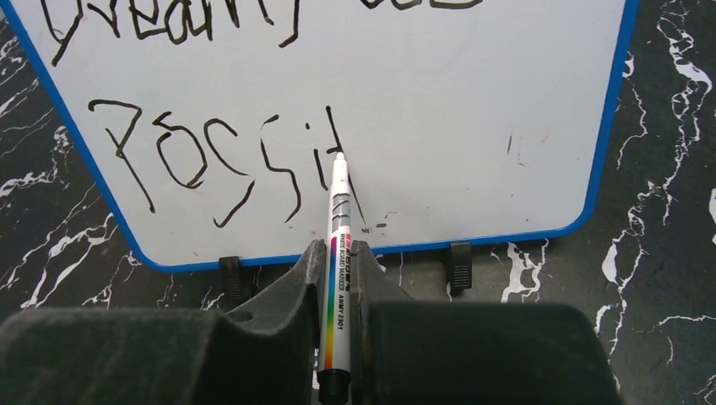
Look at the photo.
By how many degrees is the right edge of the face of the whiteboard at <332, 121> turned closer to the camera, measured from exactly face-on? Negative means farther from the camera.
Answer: 6
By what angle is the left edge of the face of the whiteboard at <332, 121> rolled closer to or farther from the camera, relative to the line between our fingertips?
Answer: 3 degrees farther from the camera.
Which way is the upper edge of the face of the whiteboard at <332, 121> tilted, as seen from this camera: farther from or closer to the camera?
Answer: Closer to the camera.
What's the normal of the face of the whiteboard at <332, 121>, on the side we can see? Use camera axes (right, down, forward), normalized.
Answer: (-0.04, 0.48, -0.88)
